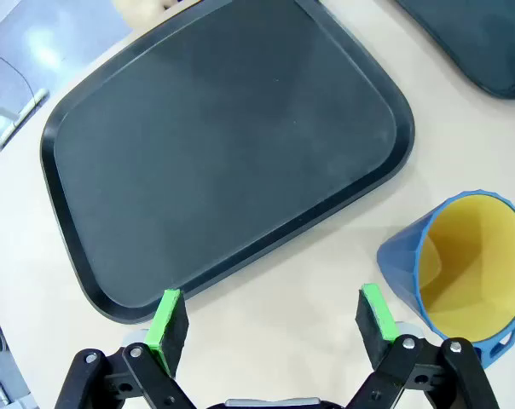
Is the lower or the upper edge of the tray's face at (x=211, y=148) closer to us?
The lower edge

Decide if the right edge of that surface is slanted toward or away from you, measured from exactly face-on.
Toward me

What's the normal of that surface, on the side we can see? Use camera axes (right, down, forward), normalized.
x=-0.15, y=-0.14, z=-0.98

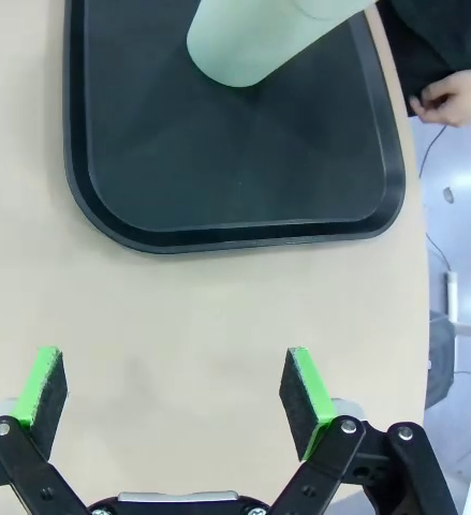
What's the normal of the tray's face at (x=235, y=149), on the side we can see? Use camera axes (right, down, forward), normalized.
x=0.39, y=-0.03, z=-0.92

